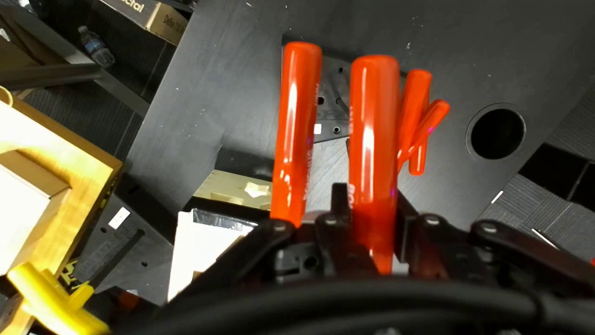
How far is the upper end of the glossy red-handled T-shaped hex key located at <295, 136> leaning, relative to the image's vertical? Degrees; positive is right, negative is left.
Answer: 7
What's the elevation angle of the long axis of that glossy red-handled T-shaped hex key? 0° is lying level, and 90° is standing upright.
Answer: 8 degrees
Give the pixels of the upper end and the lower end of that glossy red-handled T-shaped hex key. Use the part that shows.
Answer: <306, 42> and <285, 226>
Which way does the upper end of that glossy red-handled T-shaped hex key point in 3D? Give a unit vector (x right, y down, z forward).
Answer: x=0.12, y=-0.98, z=-0.16
